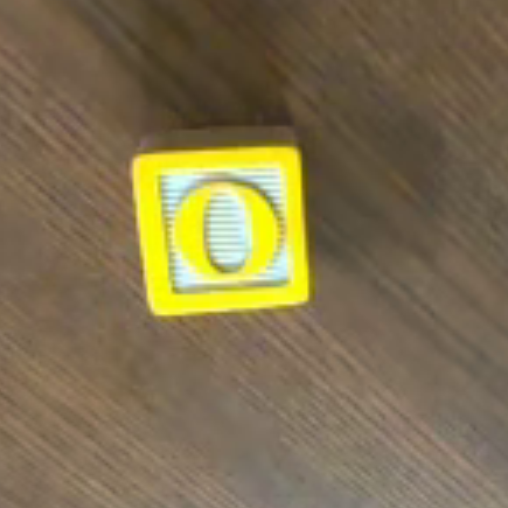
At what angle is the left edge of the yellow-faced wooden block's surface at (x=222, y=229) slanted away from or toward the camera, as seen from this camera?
away by 1 degree
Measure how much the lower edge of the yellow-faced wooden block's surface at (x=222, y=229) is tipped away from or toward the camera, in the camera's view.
away by 13 degrees
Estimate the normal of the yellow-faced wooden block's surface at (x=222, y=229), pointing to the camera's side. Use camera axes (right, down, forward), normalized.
(0.00, 0.24, -0.97)
